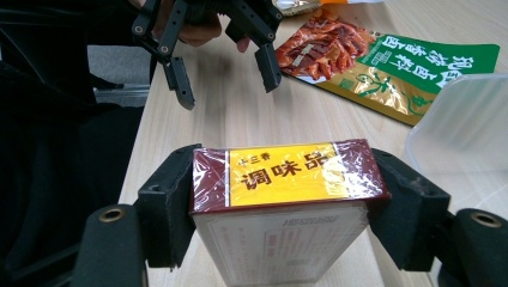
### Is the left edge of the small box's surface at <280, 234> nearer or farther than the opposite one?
Nearer

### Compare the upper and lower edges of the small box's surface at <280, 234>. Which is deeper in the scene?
The lower edge

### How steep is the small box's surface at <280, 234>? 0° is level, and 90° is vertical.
90°

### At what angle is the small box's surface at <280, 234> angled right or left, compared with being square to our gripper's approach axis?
Right by 6°

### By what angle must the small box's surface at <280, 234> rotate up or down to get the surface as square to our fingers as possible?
Turn it up by 33°

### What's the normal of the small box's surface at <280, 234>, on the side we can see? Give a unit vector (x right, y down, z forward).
x=0.09, y=0.77, z=-0.63

